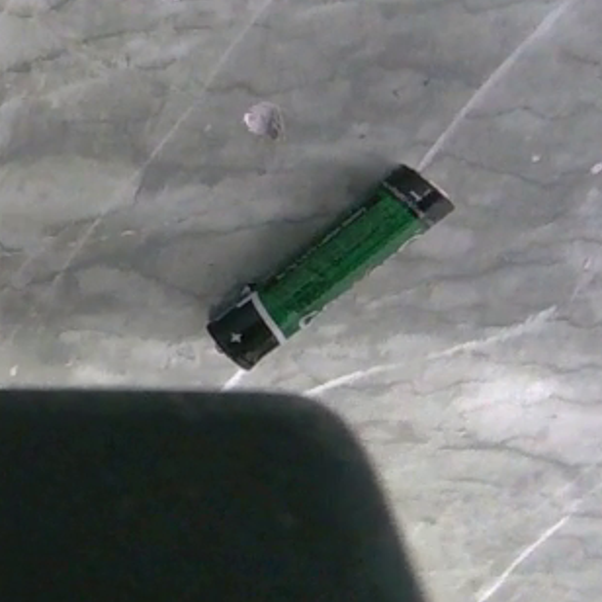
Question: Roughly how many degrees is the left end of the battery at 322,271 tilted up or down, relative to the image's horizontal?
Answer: 38° down

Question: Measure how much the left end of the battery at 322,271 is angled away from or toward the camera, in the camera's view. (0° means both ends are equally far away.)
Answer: 3° away

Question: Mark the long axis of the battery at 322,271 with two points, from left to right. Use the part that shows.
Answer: 221,349 and 432,185

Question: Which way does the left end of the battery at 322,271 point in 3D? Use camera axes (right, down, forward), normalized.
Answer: [-0.75, 0.66, 0.09]

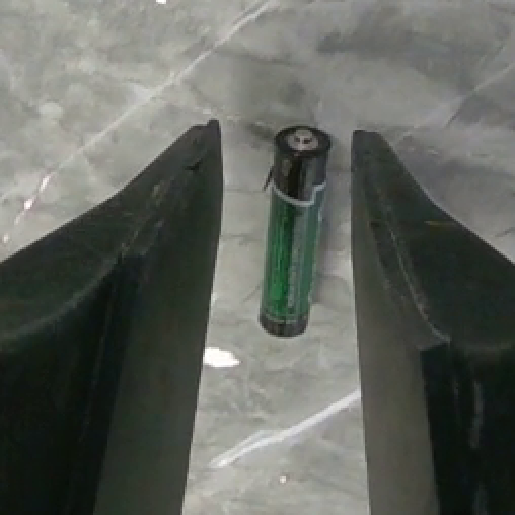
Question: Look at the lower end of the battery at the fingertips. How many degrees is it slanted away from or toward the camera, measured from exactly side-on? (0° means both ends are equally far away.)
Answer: 31° away

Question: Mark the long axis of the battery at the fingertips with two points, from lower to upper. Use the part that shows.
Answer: 283,336 and 303,126

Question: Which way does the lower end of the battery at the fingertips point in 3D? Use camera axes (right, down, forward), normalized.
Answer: [-0.07, 0.84, 0.54]

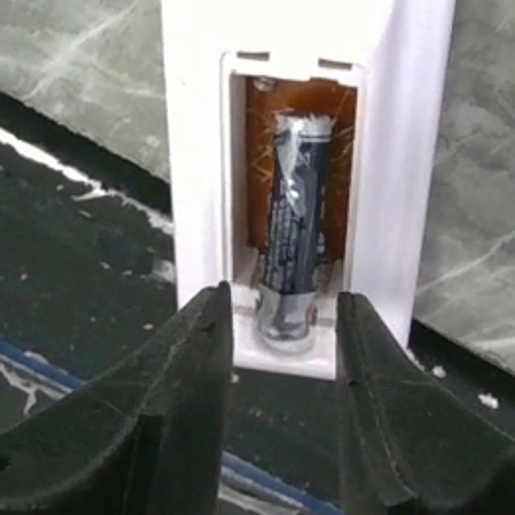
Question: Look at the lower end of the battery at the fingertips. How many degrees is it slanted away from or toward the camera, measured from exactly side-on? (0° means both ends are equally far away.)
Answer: 34° away

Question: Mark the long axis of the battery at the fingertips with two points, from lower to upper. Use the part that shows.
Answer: 281,348 and 308,112

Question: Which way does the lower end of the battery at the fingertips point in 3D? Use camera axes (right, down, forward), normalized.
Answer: [-0.07, 0.81, 0.58]

